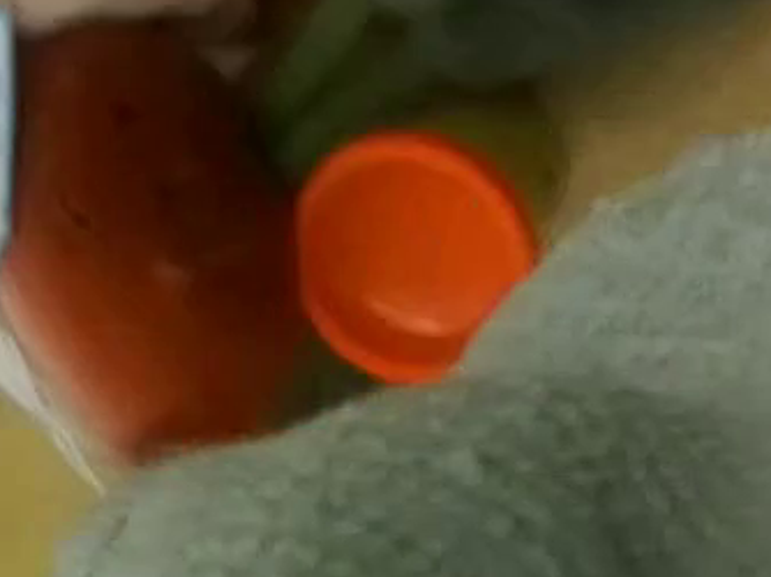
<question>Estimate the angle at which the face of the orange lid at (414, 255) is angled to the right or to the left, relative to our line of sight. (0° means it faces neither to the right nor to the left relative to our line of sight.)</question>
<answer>to the left by 17 degrees</answer>
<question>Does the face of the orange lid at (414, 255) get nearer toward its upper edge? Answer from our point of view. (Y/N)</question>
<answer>Y</answer>
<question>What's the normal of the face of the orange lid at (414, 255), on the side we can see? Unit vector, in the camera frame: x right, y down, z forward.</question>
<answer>[-0.29, 0.35, -0.89]</answer>
